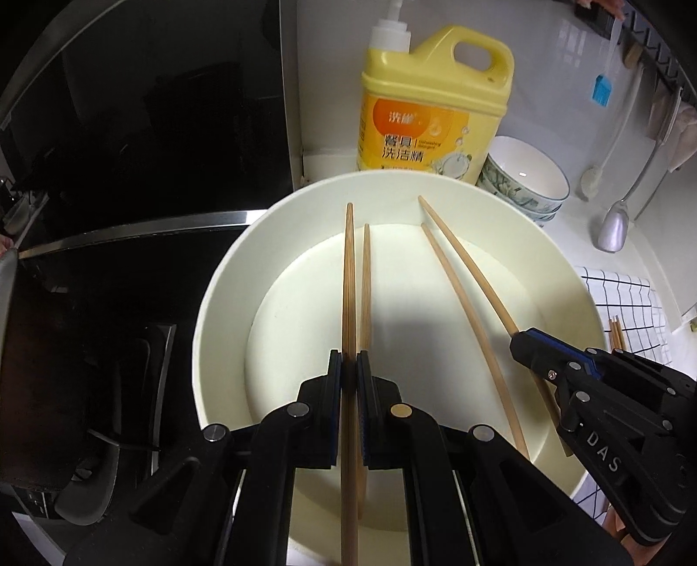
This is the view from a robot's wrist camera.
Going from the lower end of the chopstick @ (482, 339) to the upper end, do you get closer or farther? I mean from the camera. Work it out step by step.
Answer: Ends: upper (422, 223); lower (525, 461)
Axis, lower to upper (right, down, forward): [-0.26, -0.82, 0.51]
Result: farther
